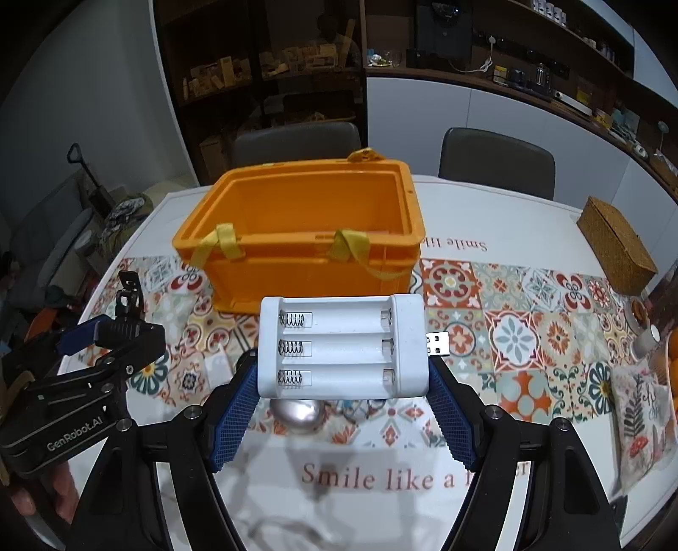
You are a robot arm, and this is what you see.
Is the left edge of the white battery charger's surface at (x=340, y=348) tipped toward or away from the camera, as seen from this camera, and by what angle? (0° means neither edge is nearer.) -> Away by 1°.
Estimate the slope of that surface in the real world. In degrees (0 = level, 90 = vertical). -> 17°.
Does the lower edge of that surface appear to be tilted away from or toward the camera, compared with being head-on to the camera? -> Toward.
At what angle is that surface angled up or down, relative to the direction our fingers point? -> Up by 36°.
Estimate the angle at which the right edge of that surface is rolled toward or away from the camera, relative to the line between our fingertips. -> 0°.
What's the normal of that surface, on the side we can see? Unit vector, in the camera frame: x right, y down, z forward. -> [-0.02, -0.41, -0.91]
